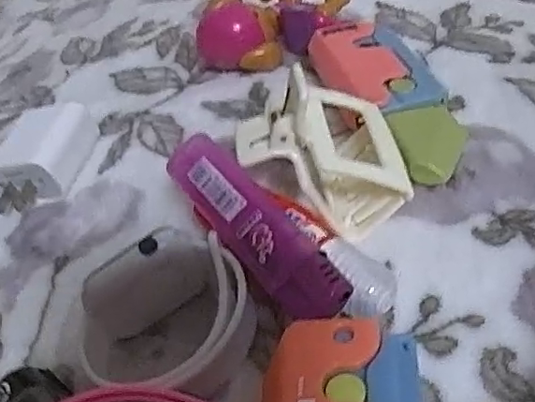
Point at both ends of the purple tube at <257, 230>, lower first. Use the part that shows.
<330, 320> and <180, 143>

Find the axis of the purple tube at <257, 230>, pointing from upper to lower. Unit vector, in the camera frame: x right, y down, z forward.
x=0.54, y=0.63, z=-0.56

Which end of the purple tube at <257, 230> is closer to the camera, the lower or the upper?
The lower end

